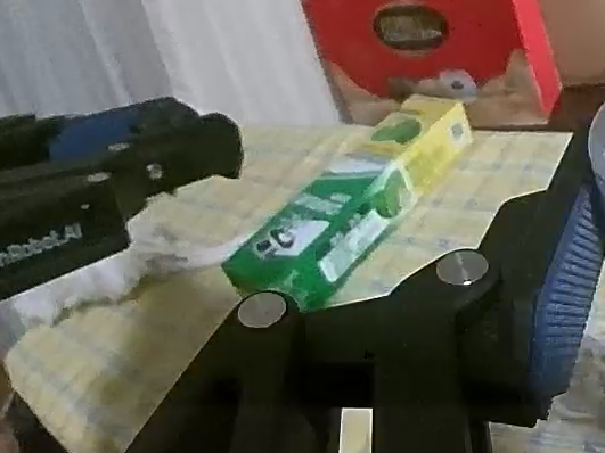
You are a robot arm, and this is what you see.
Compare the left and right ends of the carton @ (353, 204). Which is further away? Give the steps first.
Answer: Ends: right (462, 105); left (249, 303)
Axis, left to right (right, down, forward): (0.69, -0.61, 0.38)
Result: The right end
